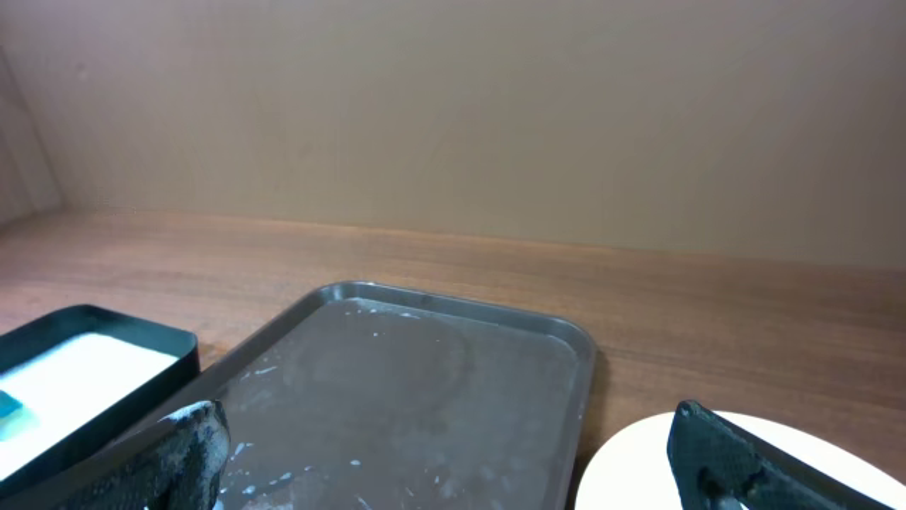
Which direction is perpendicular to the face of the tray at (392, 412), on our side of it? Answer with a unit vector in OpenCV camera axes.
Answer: x=-0.05, y=-0.90, z=-0.44
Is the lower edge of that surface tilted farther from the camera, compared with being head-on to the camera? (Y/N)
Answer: N
